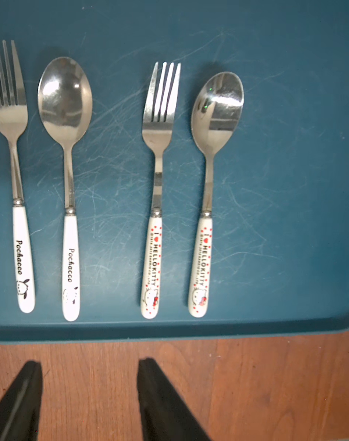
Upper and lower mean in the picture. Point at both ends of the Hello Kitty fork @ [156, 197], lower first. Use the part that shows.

[150, 319] and [162, 62]

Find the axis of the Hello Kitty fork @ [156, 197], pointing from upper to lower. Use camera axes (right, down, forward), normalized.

(-0.06, 0.99, 0.14)

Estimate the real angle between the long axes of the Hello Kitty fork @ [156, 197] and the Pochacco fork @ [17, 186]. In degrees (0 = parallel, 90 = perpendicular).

3 degrees

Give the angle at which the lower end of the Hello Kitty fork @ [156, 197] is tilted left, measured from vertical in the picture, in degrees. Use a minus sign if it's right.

3

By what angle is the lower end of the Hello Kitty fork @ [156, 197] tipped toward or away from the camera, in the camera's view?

away by 4 degrees

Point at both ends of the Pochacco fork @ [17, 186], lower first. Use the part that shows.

[27, 313] and [5, 39]

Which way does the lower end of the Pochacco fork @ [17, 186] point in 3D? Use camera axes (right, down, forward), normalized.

(0.00, 0.99, 0.14)

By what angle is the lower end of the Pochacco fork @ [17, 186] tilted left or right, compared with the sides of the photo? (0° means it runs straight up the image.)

right by 5 degrees

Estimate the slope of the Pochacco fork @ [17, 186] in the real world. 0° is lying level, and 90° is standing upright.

6 degrees

